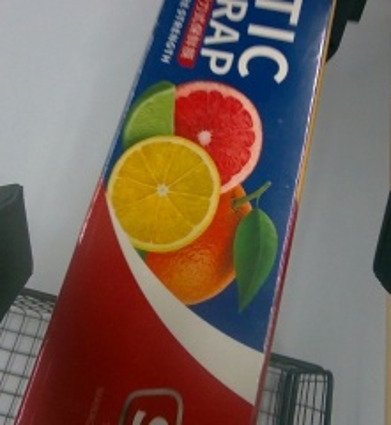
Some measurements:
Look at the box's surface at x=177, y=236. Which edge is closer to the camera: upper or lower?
The lower edge
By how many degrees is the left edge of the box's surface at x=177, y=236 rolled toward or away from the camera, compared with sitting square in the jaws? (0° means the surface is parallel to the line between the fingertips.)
Away from the camera by 5 degrees
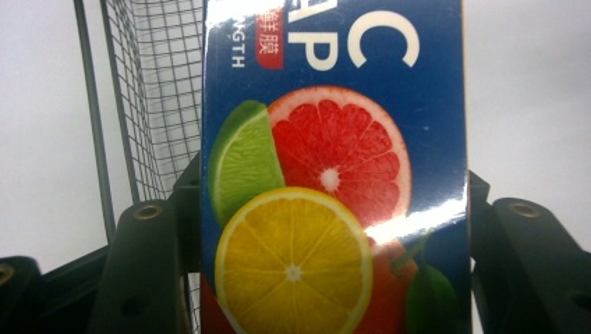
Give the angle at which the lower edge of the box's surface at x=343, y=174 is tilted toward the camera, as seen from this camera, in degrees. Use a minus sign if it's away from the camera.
5
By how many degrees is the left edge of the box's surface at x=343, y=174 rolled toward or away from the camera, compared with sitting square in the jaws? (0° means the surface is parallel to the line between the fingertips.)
Away from the camera by 3 degrees
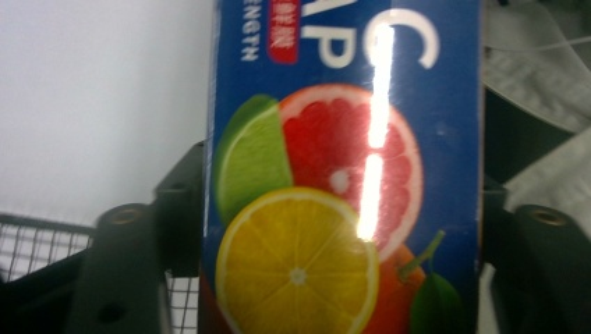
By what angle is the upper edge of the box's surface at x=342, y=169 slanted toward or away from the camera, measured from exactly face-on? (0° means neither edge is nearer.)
Toward the camera by 4 degrees
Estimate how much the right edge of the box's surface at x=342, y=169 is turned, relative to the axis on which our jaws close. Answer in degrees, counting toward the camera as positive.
0
